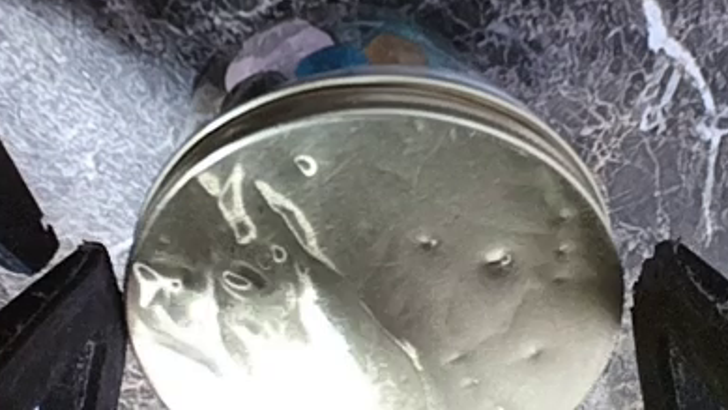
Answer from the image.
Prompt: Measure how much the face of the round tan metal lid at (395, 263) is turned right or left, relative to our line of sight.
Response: right by 4 degrees

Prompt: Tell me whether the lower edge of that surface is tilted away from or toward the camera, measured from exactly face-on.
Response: away

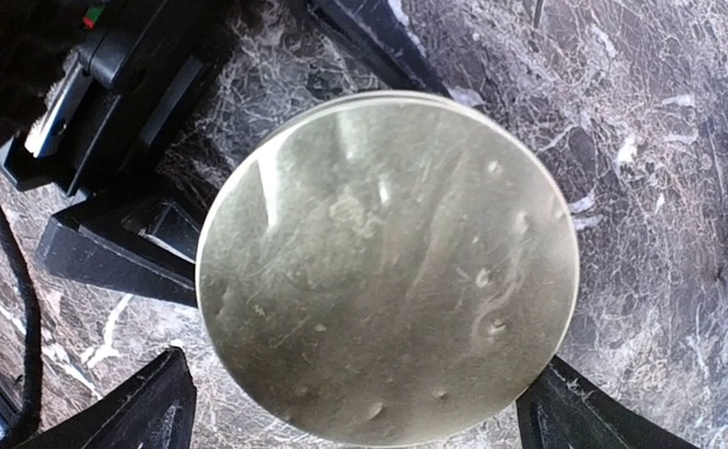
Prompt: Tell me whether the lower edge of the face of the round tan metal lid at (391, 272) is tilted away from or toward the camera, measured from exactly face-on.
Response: away

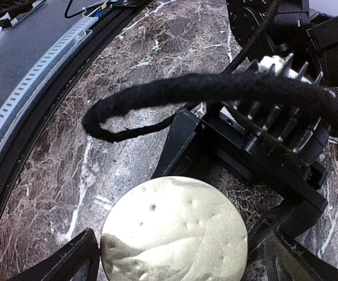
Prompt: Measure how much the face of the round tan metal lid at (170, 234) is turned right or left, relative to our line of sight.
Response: left by 2 degrees

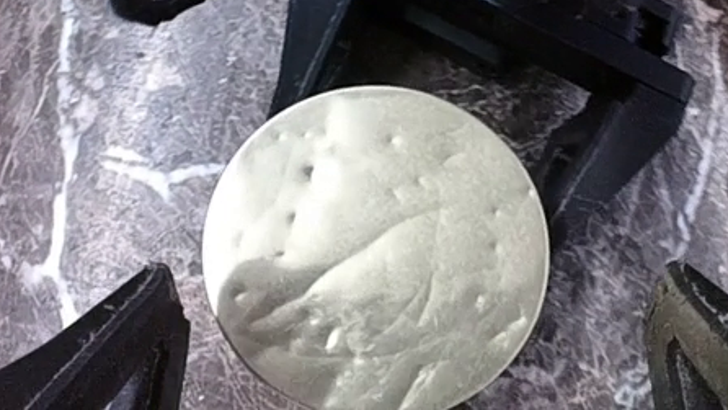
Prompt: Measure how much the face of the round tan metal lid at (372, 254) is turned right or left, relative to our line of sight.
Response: right by 4 degrees

